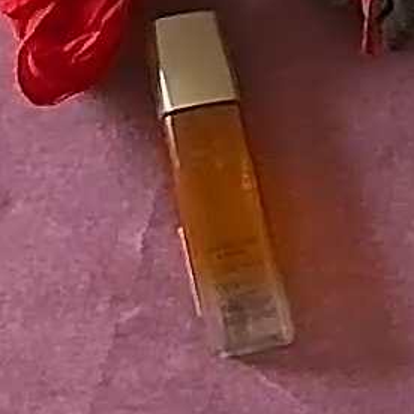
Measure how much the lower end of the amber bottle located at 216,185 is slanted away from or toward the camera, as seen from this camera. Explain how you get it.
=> Ends: lower 256,356; upper 179,13
Axis, upper to lower (right, down, forward): [0.21, 0.97, -0.09]
Result: Toward the camera by 7 deg.
